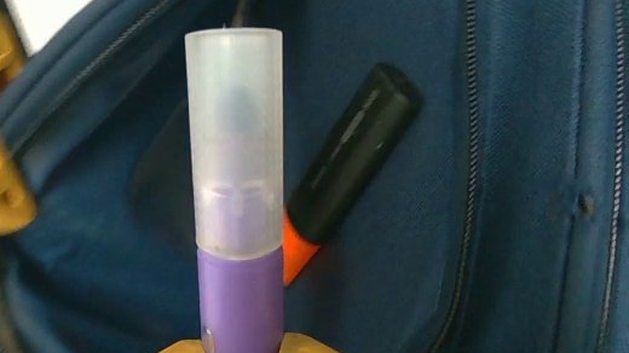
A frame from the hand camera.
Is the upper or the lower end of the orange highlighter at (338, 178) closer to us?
the upper end
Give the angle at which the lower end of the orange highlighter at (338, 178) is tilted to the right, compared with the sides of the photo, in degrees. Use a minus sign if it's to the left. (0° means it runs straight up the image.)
-32
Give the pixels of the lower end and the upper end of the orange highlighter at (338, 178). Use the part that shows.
(275, 277) and (405, 72)
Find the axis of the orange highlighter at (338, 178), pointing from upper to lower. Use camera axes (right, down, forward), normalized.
[-0.43, 0.73, 0.53]
